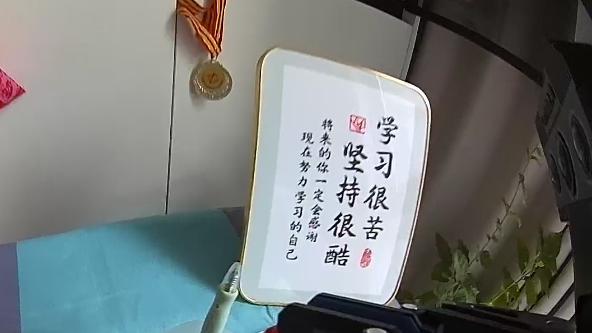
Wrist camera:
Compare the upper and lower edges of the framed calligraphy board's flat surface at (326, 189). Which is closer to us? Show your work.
Normal (right, down, forward): (0.35, 0.10, -0.93)
Result: upper
